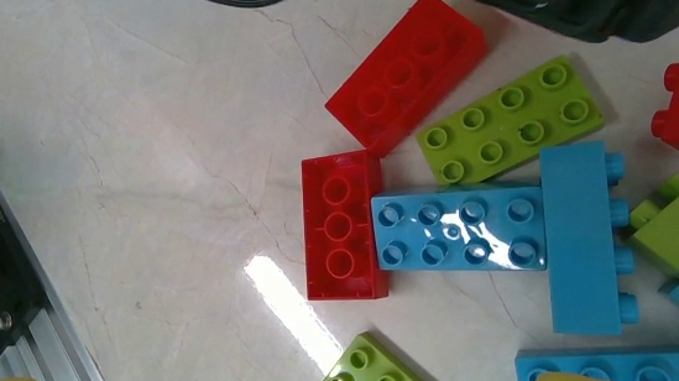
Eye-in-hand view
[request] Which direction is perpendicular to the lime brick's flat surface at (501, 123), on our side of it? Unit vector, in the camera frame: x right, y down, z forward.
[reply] [-0.38, -0.14, -0.91]
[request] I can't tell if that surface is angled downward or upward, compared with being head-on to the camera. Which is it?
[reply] Upward.
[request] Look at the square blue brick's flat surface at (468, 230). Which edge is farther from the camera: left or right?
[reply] The left edge.
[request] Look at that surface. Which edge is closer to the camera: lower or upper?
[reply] The upper edge.
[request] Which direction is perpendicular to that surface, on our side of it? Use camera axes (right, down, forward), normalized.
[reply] [-0.38, 0.10, -0.92]
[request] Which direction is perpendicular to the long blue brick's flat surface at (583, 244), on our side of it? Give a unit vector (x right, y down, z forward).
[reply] [-0.38, -0.14, -0.91]
